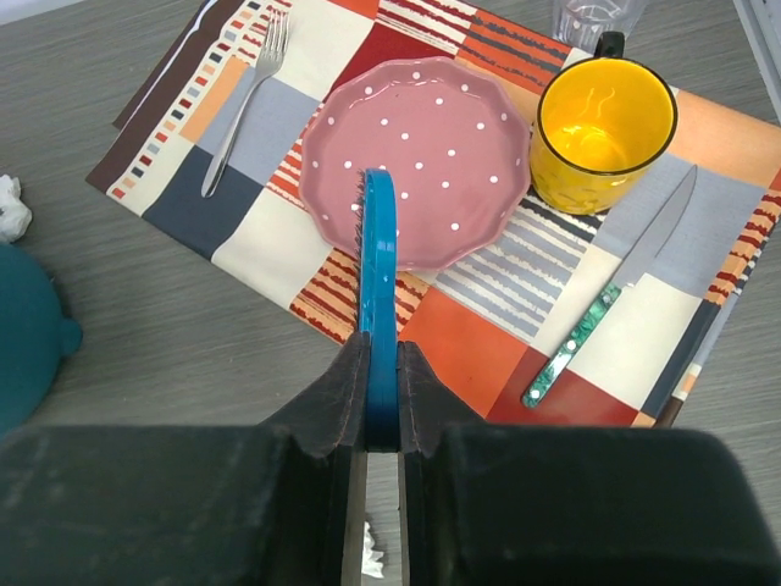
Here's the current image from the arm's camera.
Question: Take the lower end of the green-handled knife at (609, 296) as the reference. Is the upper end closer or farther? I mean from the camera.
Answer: farther

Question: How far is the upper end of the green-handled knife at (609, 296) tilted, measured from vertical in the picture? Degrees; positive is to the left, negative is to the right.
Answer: -38

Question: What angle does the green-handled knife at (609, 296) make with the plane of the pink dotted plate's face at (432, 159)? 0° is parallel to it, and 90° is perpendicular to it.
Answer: 2°

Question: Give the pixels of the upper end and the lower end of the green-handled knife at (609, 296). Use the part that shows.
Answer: (705, 171) and (525, 405)

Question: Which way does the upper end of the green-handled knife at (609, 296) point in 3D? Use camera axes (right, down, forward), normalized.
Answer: x=0.64, y=-0.77, z=0.08

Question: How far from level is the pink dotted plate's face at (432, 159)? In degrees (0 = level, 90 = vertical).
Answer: 1°

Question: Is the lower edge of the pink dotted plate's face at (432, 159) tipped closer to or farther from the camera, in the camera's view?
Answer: closer to the camera

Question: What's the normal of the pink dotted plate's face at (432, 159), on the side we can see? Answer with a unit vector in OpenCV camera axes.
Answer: x=-0.16, y=-0.19, z=-0.97

